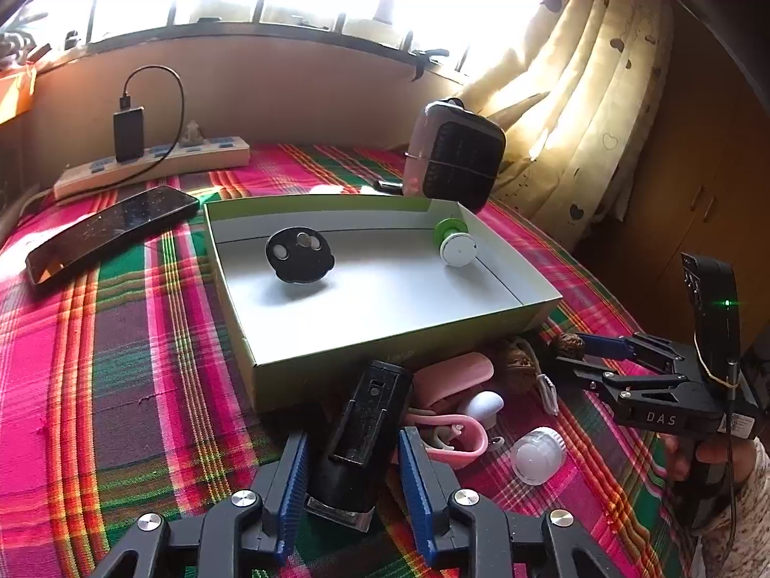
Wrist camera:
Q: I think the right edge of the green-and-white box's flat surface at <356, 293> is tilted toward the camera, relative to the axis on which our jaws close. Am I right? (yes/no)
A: No
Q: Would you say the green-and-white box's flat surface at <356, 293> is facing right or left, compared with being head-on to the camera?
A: Right
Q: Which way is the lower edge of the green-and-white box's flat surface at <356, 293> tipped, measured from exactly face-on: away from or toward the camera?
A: Toward
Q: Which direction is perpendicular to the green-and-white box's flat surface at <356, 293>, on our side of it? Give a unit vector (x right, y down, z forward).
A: [0.30, -0.76, -0.58]
